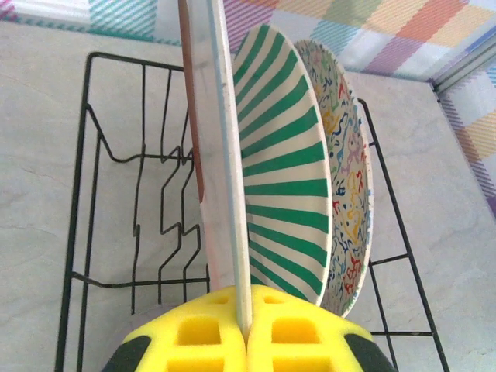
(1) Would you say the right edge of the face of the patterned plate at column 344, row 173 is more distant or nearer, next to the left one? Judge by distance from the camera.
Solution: Nearer.
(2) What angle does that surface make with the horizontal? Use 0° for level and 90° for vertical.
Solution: 73 degrees.
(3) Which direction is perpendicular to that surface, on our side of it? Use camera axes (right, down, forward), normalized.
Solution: x=-0.99, y=0.07, z=-0.12
